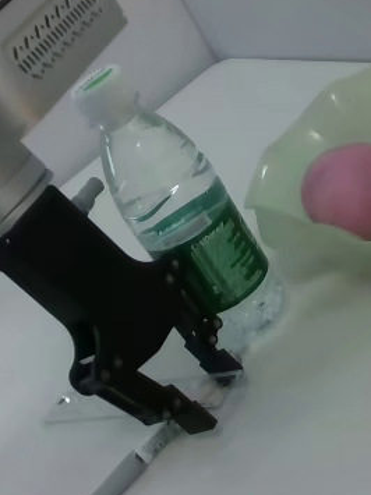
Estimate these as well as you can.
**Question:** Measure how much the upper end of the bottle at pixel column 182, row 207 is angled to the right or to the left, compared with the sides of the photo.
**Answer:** left by 37°

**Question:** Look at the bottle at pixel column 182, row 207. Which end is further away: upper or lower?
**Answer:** lower

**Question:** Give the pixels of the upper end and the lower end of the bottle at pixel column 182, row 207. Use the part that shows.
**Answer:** column 85, row 78 and column 273, row 328

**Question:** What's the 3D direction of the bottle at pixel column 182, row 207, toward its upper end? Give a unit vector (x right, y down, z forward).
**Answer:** (-0.58, -0.76, -0.29)

